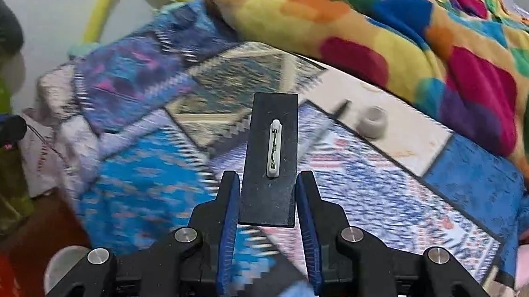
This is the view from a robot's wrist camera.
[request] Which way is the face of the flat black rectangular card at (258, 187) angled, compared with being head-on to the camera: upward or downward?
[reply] upward
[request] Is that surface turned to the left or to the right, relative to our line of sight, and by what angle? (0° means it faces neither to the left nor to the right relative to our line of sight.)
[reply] to the left by 2°
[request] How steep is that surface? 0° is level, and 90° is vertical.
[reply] 16°
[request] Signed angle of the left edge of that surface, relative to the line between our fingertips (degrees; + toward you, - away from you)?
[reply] -1
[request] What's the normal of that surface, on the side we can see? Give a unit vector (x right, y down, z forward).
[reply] x=-0.01, y=-0.41, z=-0.91
